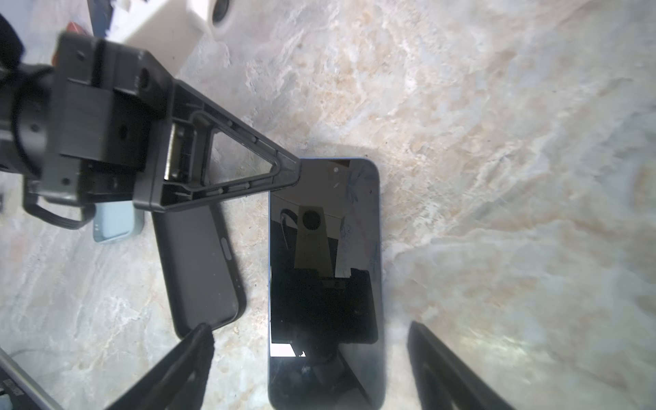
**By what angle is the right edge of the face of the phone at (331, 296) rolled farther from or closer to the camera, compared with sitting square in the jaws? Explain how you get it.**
Normal (right, down, forward): (-0.11, -0.13, -0.99)
Line between the fingertips: (1.00, 0.00, 0.08)
Result: 11 deg closer to the camera.

